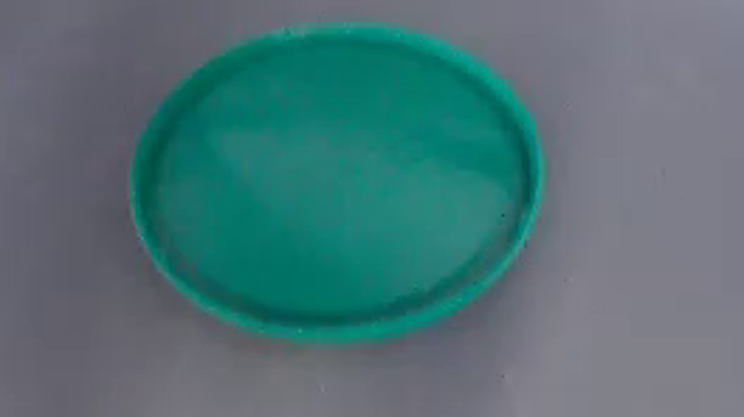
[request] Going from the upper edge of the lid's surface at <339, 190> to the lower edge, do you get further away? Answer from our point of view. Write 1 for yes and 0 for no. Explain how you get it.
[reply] Normal (right, down, forward): [0.02, -0.45, -0.89]
Result: 0
